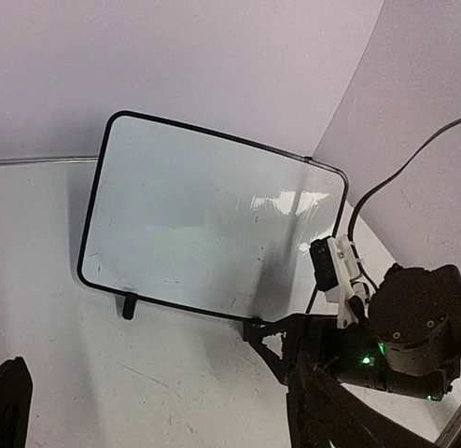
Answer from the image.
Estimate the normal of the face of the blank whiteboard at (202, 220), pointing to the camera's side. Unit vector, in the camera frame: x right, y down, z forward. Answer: (0.15, 0.21, -0.96)
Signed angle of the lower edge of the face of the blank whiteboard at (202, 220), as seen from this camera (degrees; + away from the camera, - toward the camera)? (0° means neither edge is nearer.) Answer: 12
